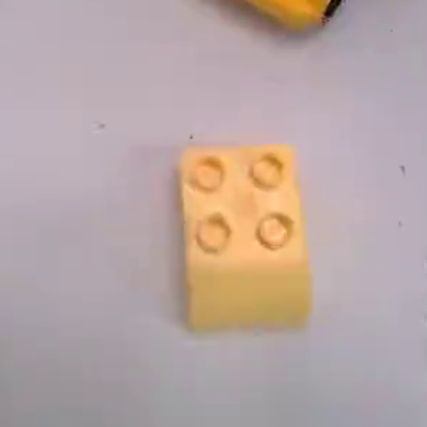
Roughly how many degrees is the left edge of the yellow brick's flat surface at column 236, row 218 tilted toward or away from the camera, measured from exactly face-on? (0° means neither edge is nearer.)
toward by 7°
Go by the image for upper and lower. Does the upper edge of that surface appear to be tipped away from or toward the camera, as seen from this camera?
away
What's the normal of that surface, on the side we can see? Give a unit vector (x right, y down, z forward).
[0.09, -0.17, -0.98]
